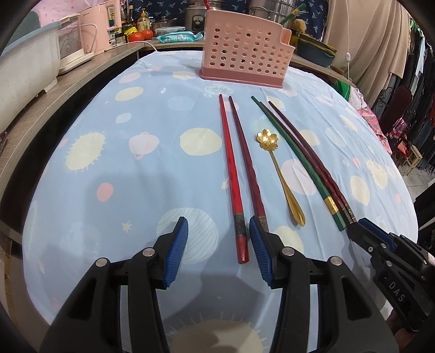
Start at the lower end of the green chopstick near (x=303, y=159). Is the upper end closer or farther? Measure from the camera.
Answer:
farther
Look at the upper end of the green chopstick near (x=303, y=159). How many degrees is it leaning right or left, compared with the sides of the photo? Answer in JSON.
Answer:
{"direction": "left", "degrees": 35}
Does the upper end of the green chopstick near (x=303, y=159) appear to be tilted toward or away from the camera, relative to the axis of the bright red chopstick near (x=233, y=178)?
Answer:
toward
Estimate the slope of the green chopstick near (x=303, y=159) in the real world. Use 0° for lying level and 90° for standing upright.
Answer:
1 deg
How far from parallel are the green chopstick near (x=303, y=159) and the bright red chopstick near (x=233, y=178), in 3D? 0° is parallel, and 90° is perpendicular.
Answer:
13 deg
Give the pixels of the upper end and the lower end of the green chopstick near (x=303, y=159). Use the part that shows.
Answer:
(x=251, y=96) and (x=343, y=230)
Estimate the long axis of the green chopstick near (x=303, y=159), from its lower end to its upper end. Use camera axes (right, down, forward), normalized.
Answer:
[-0.29, -0.79, 0.54]
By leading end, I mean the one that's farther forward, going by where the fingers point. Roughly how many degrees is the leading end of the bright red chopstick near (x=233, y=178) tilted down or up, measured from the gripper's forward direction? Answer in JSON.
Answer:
{"direction": "up", "degrees": 39}
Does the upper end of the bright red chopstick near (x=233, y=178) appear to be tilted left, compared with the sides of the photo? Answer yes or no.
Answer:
yes
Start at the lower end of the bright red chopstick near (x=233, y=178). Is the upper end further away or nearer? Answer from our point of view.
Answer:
further away
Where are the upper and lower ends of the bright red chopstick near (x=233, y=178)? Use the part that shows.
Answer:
(x=220, y=94) and (x=244, y=263)
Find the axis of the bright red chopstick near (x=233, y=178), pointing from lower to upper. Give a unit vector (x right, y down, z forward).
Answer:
[-0.06, -0.82, 0.57]
